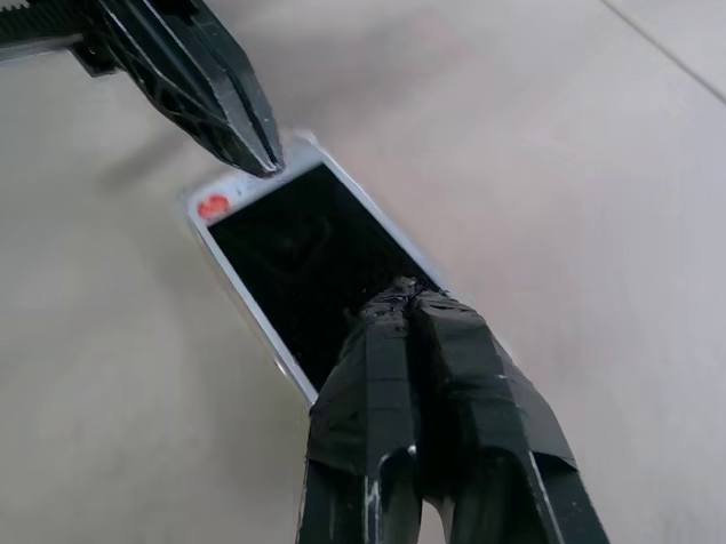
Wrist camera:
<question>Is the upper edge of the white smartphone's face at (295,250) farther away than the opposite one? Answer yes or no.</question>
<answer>yes</answer>
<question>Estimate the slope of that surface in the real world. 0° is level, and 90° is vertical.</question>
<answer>2 degrees</answer>
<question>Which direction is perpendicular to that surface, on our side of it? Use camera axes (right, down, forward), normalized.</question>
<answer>(-0.02, -0.43, -0.90)</answer>
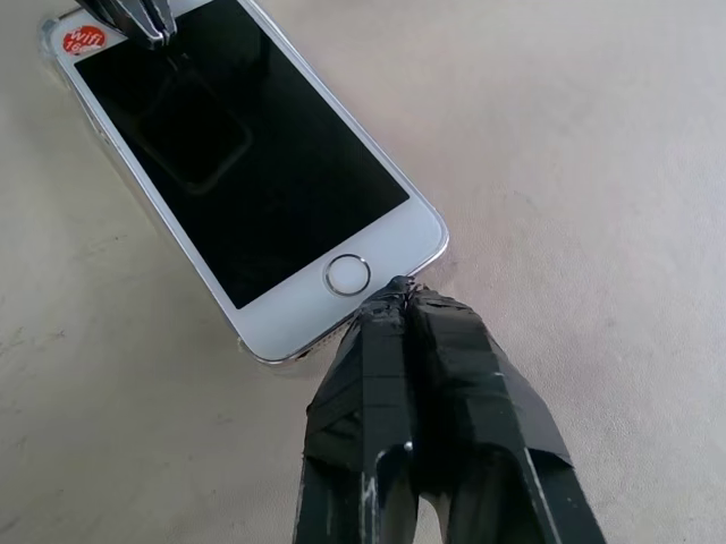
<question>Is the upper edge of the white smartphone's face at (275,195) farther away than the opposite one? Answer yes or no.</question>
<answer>yes</answer>
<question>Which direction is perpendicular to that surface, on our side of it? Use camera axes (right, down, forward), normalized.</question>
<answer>(0.06, -0.33, -0.94)</answer>
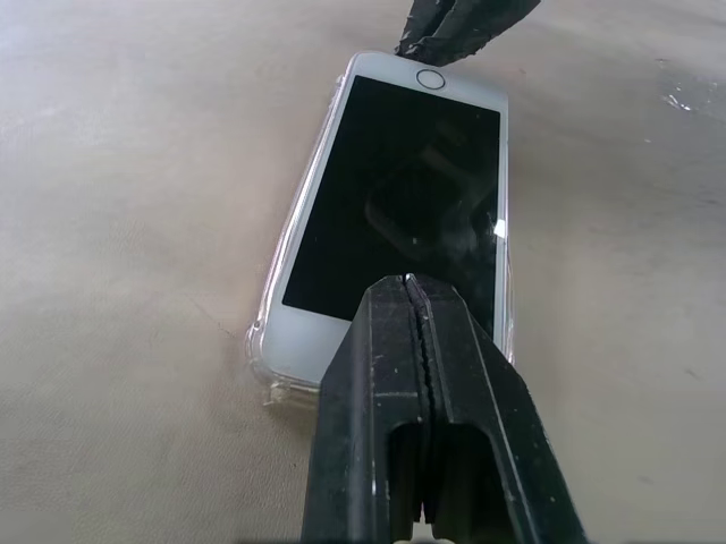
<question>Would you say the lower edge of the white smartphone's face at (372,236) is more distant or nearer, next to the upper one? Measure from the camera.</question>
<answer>nearer</answer>
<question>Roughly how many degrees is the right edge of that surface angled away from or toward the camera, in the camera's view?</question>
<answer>14 degrees away from the camera</answer>
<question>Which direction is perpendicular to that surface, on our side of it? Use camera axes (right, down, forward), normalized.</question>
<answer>(0.18, -0.51, -0.84)</answer>
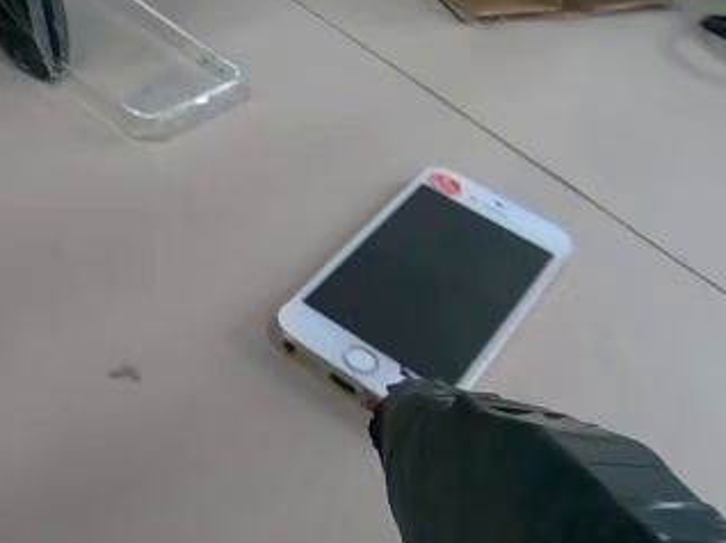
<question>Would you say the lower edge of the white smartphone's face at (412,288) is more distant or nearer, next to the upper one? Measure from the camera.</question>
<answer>nearer</answer>
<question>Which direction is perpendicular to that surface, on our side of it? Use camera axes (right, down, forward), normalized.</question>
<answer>(0.36, -0.67, -0.65)</answer>
